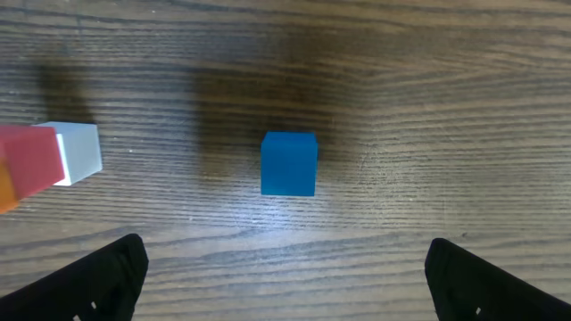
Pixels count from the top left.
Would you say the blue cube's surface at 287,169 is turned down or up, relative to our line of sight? Down.
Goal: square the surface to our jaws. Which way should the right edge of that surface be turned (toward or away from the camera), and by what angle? Turn it 1° away from the camera.
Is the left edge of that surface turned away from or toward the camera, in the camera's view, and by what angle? 1° away.
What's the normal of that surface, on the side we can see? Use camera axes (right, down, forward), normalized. (-0.03, 0.26, -0.97)
